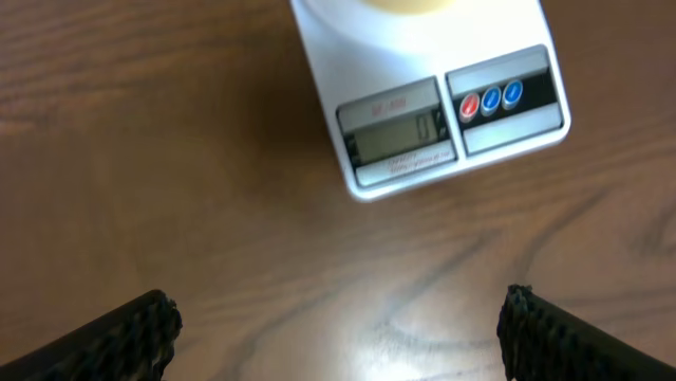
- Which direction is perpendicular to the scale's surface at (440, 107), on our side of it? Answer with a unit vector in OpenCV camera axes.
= x=0.00, y=0.07, z=-1.00
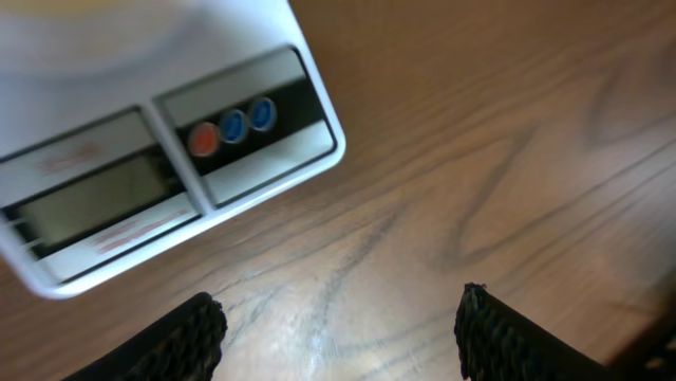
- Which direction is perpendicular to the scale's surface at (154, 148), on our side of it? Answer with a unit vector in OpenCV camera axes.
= x=0.31, y=0.14, z=-0.94
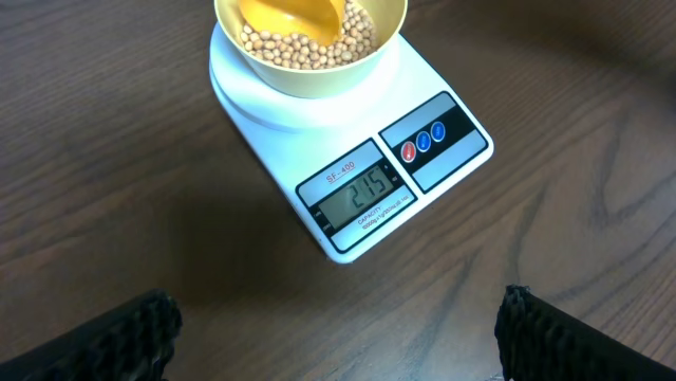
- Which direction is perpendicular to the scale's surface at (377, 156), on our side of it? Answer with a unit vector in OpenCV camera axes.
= x=0.09, y=-0.27, z=-0.96
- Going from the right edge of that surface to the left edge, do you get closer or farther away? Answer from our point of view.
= Closer.
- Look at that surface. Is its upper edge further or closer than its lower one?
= Further.
